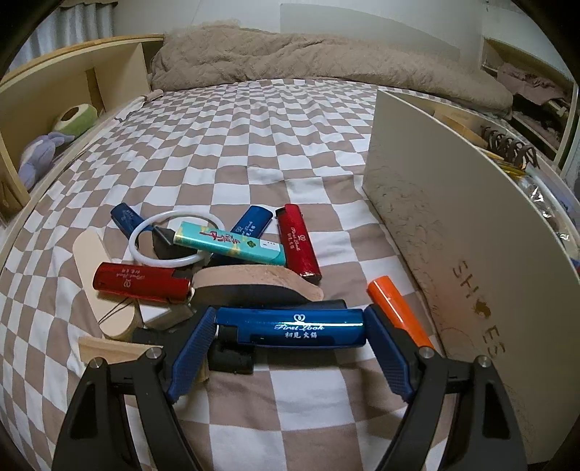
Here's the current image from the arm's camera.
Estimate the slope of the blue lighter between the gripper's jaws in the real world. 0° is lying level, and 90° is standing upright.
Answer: 4°.
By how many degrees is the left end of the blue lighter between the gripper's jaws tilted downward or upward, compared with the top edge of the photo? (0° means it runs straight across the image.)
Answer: Upward by 3°.
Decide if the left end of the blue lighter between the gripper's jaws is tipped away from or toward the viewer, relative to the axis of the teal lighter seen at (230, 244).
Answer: Away from the viewer.
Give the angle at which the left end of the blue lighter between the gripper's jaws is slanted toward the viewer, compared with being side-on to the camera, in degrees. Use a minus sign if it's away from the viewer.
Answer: -1
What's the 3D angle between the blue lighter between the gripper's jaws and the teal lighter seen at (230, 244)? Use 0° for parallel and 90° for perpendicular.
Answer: 25°.
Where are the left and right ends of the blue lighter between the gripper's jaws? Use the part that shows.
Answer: (215, 322) and (366, 330)
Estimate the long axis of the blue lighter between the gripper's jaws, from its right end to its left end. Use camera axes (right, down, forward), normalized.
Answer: (-1.00, -0.04, 0.04)
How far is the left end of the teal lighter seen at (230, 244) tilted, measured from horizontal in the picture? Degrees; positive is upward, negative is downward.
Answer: 14
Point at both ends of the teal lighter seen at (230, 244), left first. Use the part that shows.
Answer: (175, 231) and (286, 258)
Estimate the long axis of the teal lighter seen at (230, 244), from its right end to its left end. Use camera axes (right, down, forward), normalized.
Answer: (-0.91, -0.25, -0.32)
